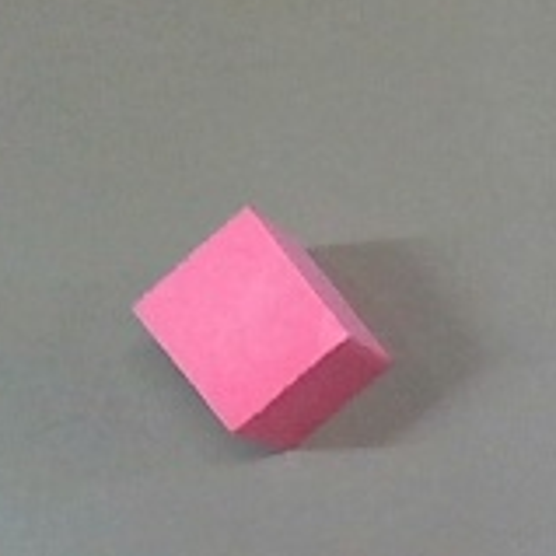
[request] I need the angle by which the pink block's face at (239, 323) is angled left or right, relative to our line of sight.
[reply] left by 25 deg
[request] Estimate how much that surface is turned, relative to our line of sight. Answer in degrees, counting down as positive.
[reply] -11
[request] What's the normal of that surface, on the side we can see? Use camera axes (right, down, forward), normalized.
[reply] (-0.39, -0.21, -0.90)
